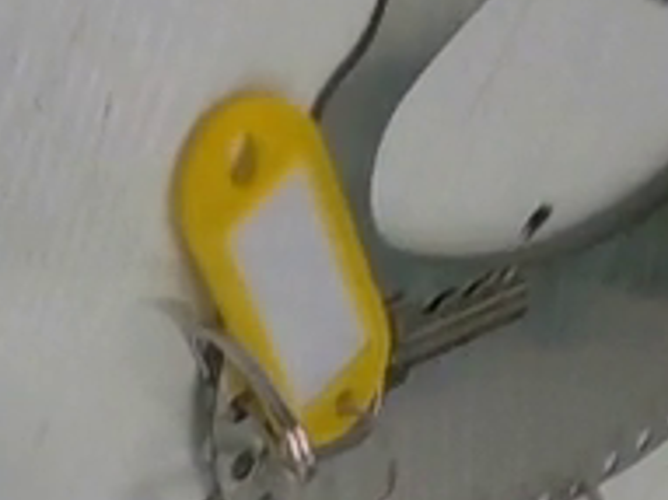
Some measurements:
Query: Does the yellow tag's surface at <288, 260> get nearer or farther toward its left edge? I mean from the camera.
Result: Nearer.
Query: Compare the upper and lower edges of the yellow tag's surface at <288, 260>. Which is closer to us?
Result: Upper.
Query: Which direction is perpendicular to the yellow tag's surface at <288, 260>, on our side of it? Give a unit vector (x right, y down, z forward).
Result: x=0.73, y=0.25, z=-0.64
